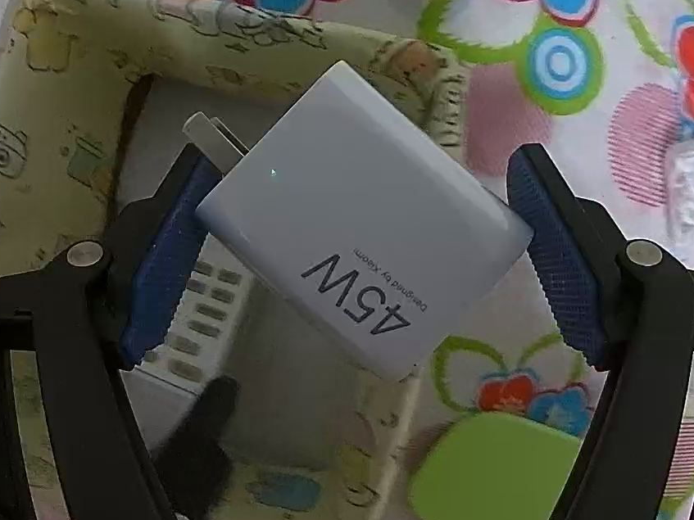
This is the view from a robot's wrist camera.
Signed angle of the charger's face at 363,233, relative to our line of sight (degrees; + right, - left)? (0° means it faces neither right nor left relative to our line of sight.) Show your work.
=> Normal (right, down, forward): x=-0.03, y=0.16, z=-0.99
Result: 0
